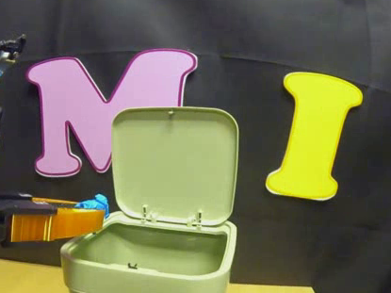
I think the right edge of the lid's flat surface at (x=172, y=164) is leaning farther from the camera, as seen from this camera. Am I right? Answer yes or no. No
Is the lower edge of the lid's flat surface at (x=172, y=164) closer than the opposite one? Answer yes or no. No
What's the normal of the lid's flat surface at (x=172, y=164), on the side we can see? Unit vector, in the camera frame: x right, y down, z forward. (-0.21, 0.15, -0.97)
